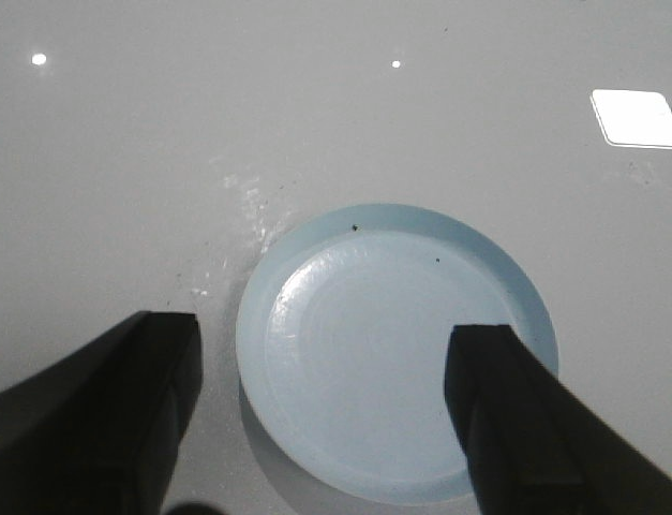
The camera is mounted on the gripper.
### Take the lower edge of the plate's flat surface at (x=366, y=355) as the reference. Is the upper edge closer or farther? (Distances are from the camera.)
farther

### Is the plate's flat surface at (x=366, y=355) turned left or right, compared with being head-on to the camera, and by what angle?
8° right

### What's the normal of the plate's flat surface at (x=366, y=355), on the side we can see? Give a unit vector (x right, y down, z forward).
x=0.08, y=-0.54, z=-0.84

